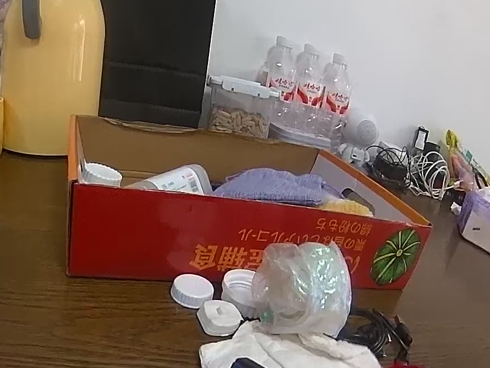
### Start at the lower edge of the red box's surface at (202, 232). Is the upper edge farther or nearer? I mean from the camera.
Nearer

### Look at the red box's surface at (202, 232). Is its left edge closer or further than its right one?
Closer

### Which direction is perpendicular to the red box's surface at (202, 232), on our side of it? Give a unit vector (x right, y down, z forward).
x=0.35, y=0.40, z=-0.85

